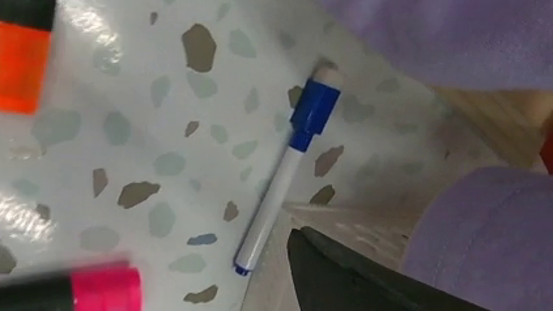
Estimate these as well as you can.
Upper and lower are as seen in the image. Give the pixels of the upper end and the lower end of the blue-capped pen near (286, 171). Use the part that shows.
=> (334, 64) and (239, 274)
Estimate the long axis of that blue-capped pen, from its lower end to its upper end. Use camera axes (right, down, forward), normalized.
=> (0.39, -0.91, -0.17)
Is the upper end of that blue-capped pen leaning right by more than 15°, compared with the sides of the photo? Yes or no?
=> Yes.
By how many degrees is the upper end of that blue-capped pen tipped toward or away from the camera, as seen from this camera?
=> Toward by 11°.
